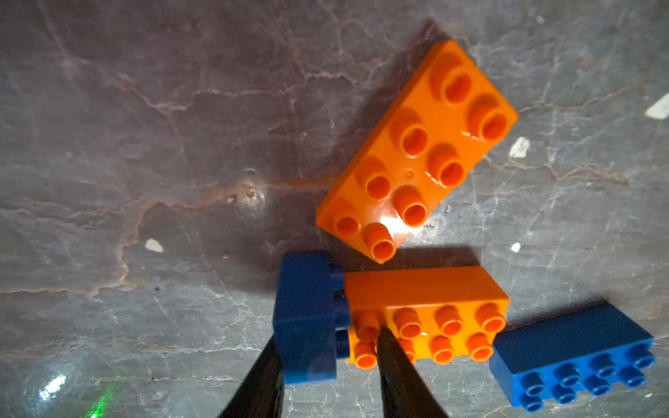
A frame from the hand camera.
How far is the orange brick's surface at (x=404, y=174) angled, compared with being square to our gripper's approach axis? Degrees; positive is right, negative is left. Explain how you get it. Normal (right, down, forward): (0.05, 0.43, -0.90)
Fingers: (-0.02, -0.45, 0.89)
Result: 2
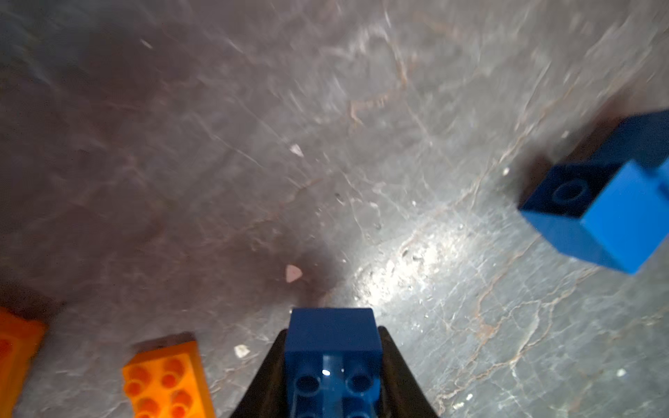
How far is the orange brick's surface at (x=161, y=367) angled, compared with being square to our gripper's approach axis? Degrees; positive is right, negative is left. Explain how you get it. Normal (right, down, forward): (0.09, 0.07, -0.99)
Fingers: (-0.02, -0.45, 0.89)
Result: 4
